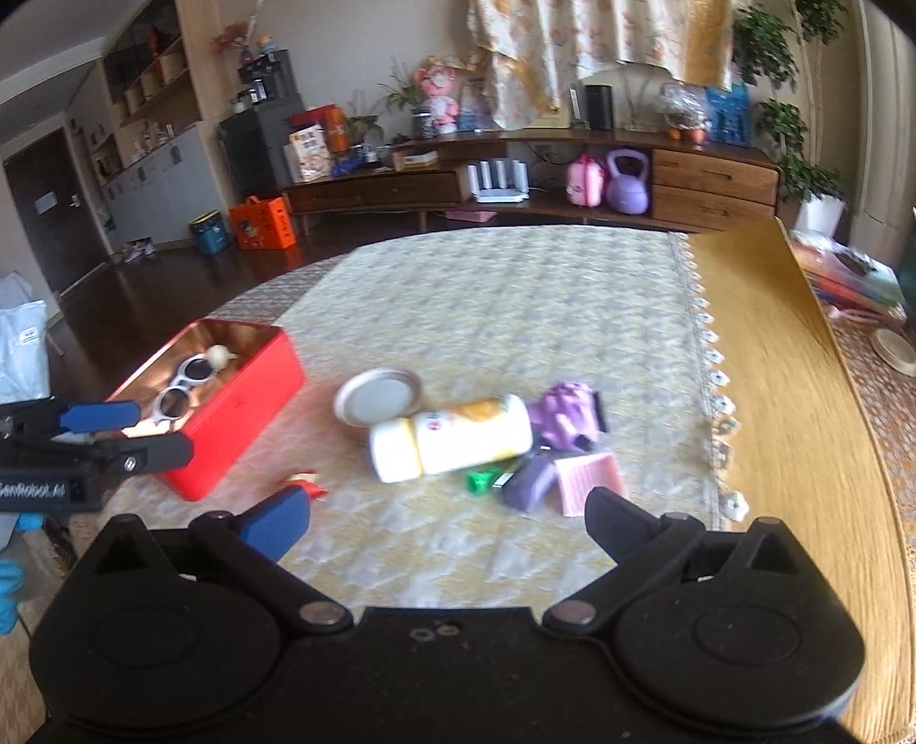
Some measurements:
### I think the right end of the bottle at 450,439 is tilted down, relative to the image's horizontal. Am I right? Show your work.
Ends: right 529,419; left 371,457
Result: No

